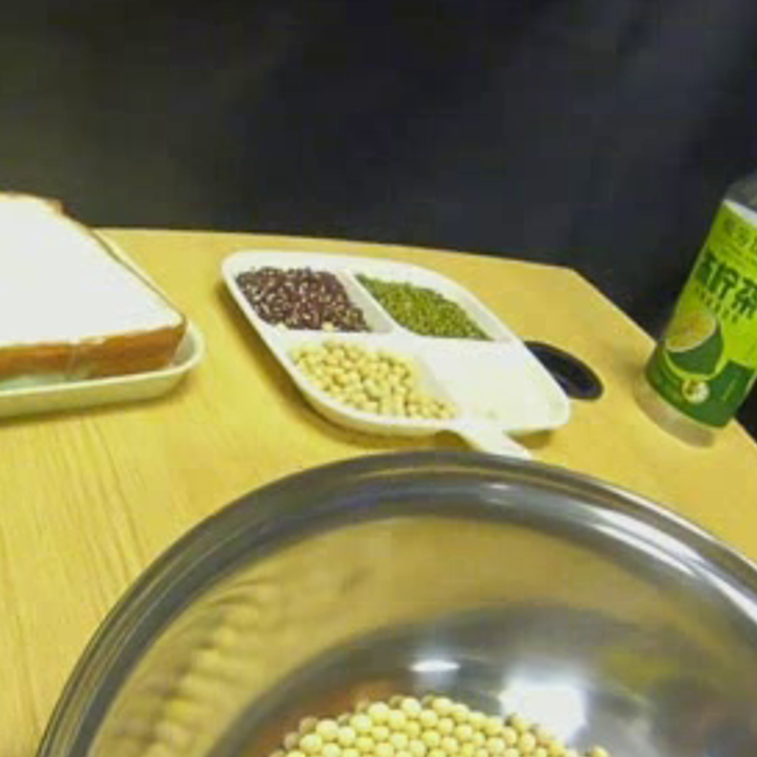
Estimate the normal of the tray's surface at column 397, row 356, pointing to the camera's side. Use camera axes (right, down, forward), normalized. (0.32, -0.80, -0.50)
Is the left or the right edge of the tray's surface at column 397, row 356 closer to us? Left
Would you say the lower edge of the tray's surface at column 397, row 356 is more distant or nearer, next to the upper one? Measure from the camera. Nearer
